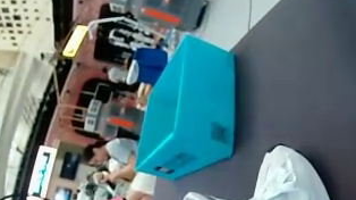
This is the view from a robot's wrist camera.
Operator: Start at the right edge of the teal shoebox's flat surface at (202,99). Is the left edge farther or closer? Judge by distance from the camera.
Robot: closer
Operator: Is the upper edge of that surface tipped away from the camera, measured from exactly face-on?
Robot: yes
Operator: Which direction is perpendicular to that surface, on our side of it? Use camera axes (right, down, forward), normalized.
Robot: [0.38, -0.46, -0.80]
